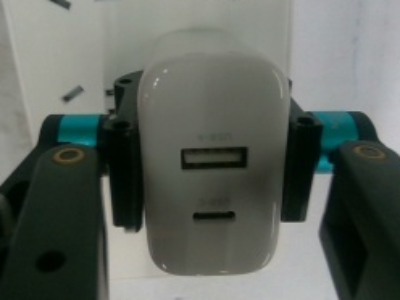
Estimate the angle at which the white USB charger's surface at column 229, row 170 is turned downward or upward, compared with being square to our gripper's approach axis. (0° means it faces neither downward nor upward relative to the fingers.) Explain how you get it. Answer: Normal (right, down, forward): [0.08, 0.43, -0.90]
Fingers: [-0.08, -0.39, 0.92]
Result: downward by 2 degrees
